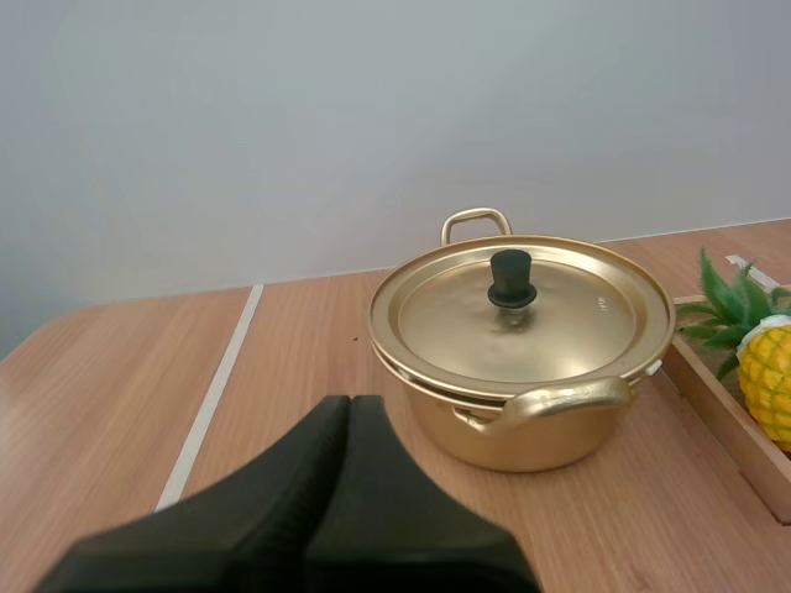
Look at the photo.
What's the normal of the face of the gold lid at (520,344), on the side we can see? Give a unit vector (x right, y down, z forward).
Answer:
[-0.15, -0.85, -0.50]
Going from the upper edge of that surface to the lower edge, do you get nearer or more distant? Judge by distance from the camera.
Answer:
Nearer
